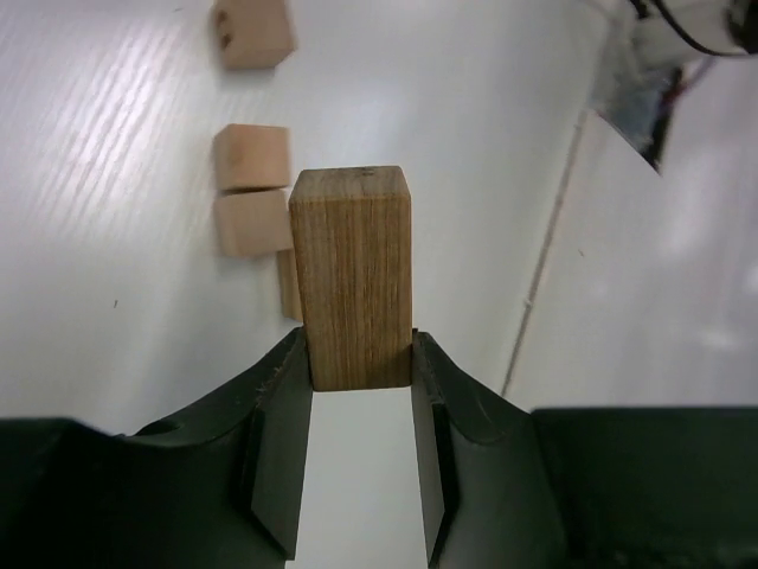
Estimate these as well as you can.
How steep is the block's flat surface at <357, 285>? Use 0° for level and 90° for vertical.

37 degrees

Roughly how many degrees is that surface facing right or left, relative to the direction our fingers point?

2 degrees right

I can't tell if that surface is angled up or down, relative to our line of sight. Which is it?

Down

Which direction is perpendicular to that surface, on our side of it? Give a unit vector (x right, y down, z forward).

(0.04, 0.46, -0.89)

